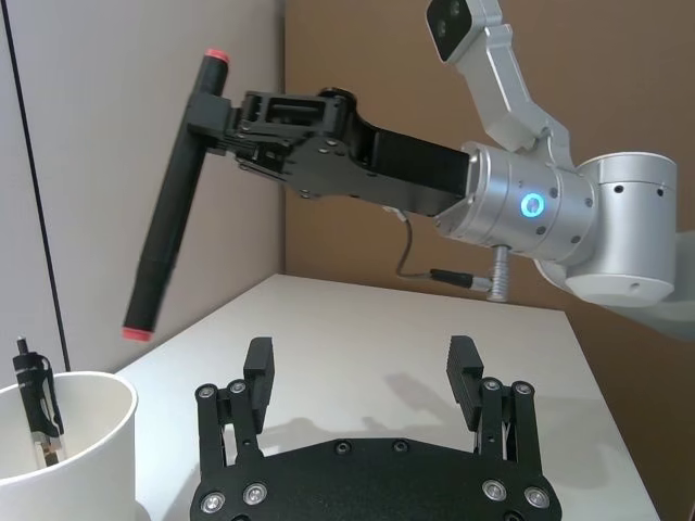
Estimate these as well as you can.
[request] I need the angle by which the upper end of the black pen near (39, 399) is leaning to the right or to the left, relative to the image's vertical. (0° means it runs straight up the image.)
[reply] Left by 13°
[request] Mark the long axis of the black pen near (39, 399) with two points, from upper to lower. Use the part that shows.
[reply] (24, 337) and (54, 463)
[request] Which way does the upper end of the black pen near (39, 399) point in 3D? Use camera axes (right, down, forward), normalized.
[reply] (-0.31, -0.94, 0.11)
